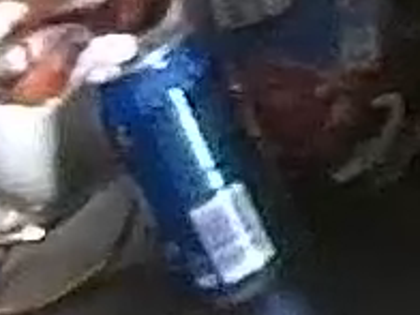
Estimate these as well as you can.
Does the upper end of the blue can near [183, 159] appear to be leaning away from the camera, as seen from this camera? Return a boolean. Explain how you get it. Ends: upper [130, 23]; lower [243, 292]
Axis, lower to upper (right, down, forward): (-0.42, -0.88, -0.20)
Result: False
